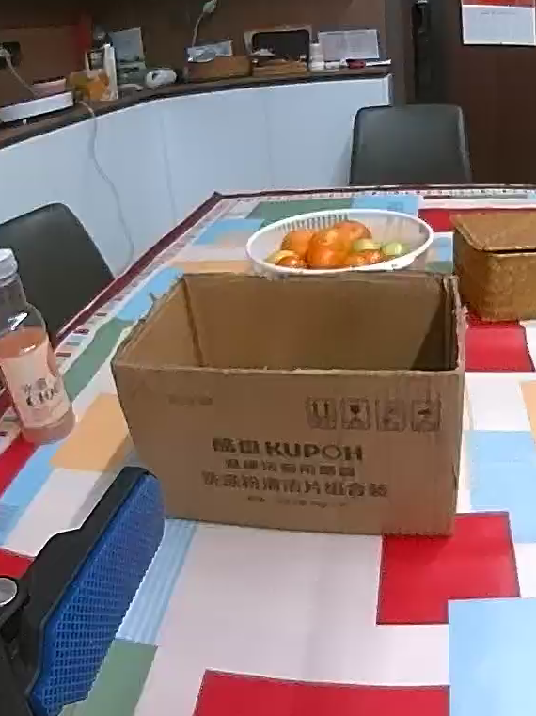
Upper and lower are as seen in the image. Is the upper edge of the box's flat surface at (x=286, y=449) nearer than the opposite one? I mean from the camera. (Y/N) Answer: Y
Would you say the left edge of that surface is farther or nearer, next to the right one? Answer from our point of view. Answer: farther
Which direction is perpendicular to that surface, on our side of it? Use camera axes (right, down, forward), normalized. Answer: (-0.25, 0.55, -0.80)
